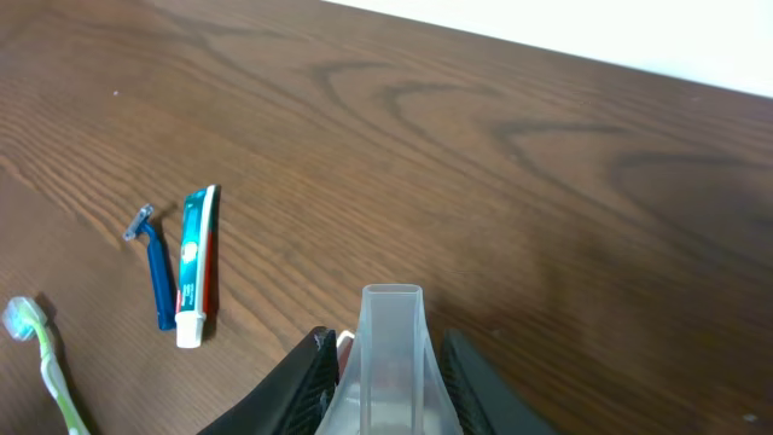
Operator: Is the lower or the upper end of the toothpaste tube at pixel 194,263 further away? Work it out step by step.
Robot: Ends: upper 201,184; lower 188,347
Axis, lower to upper (right, down, forward): [-0.18, -0.84, 0.52]
Result: upper
